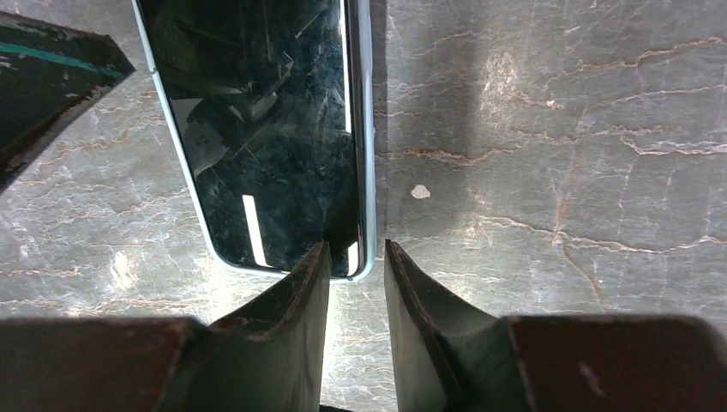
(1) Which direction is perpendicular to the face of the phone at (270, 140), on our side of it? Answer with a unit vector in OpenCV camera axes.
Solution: [-0.16, 0.48, -0.86]
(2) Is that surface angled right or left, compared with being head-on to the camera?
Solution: Left
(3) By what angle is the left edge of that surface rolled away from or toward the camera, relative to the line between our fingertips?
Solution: Away by 10 degrees
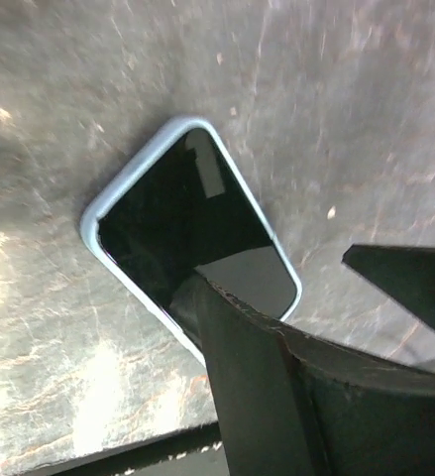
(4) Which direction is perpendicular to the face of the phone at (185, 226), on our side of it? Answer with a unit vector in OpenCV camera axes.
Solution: [0.65, 0.34, -0.68]
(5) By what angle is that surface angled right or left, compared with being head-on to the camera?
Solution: Right by 40 degrees
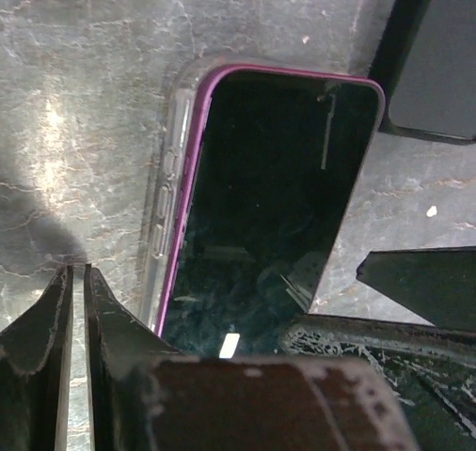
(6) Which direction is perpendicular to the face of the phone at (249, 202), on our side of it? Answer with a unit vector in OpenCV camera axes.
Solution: [0.53, 0.39, -0.75]
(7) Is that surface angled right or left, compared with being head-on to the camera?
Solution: Right
